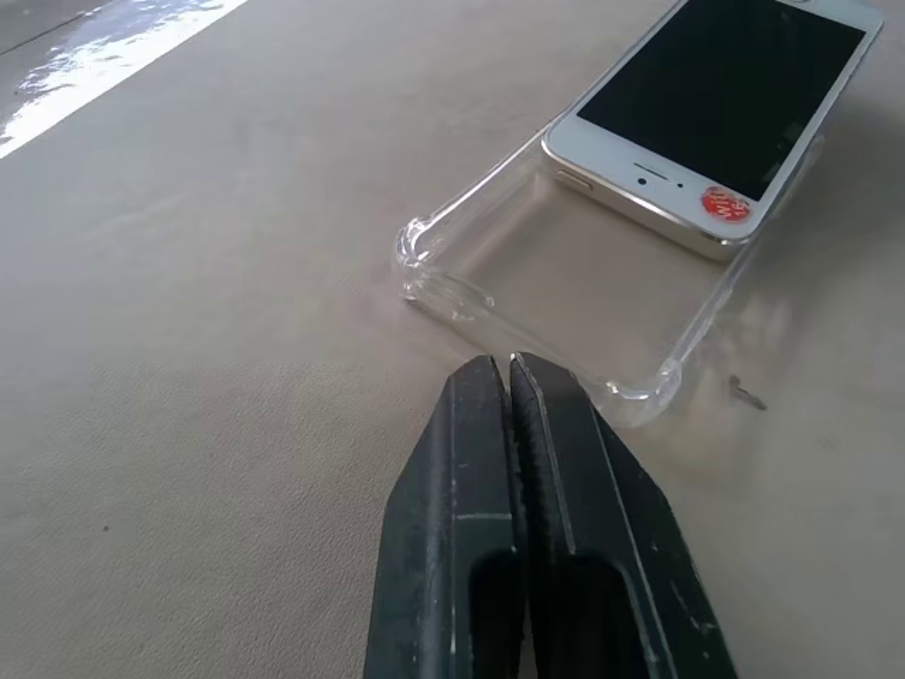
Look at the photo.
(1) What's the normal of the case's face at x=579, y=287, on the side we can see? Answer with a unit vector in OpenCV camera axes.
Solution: x=0.06, y=-0.56, z=-0.83
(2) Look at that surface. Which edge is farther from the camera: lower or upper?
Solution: upper
